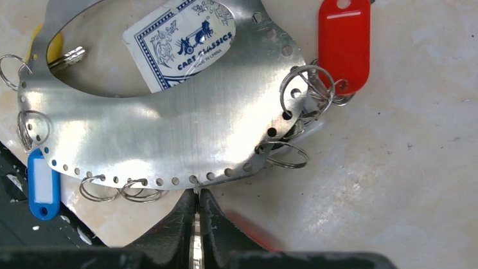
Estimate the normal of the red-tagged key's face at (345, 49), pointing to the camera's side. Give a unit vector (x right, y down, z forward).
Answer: x=-0.17, y=-0.01, z=-0.98
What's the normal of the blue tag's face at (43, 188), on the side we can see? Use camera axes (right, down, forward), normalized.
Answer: x=-0.03, y=0.01, z=-1.00
